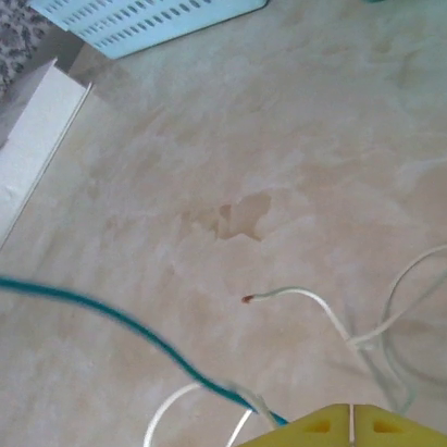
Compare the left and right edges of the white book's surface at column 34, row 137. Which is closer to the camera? left
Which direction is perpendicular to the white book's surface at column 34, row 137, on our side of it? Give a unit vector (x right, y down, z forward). [0.59, 0.04, -0.81]
